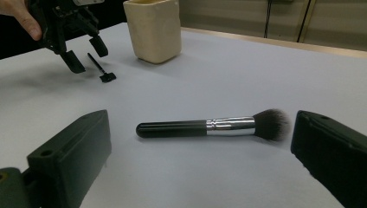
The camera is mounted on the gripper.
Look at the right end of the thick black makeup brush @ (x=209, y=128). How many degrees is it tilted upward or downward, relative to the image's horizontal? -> 2° up.
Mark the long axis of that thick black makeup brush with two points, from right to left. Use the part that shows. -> (x=289, y=125) and (x=136, y=130)
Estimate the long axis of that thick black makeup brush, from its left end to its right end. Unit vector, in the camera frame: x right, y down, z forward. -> (0.99, -0.05, -0.11)
